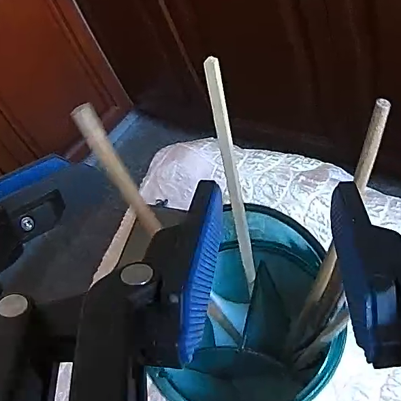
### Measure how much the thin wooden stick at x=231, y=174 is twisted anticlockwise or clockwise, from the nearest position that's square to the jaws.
7 deg anticlockwise

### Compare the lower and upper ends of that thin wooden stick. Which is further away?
the lower end

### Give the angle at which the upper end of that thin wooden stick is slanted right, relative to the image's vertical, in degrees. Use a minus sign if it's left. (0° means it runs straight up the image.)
-11

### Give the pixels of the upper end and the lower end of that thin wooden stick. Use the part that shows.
x=210, y=56 and x=254, y=291

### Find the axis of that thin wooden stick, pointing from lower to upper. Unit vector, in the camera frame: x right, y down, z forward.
(-0.19, -0.84, -0.50)

